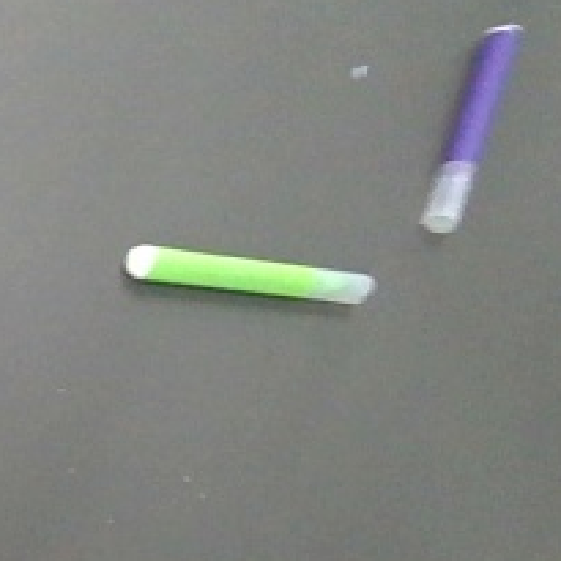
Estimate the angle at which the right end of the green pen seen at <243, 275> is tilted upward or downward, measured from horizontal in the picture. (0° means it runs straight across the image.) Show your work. Ends: right <372, 290>; left <125, 261>
Result: 7° down
